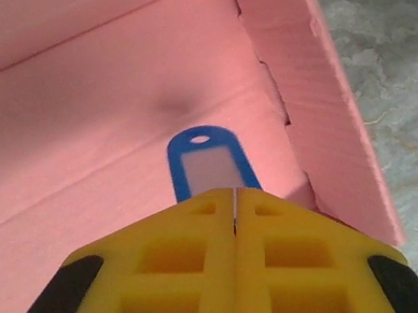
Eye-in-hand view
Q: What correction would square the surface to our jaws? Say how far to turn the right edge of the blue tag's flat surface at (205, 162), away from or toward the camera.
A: Turn it away from the camera by 7°
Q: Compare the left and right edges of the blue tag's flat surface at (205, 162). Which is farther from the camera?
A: The left edge
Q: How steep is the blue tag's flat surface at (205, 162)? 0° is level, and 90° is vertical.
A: 75°
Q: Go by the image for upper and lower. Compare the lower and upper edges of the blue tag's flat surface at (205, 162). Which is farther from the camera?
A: The upper edge
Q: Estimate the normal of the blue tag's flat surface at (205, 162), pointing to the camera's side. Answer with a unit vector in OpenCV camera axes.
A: (-0.14, -0.81, -0.57)
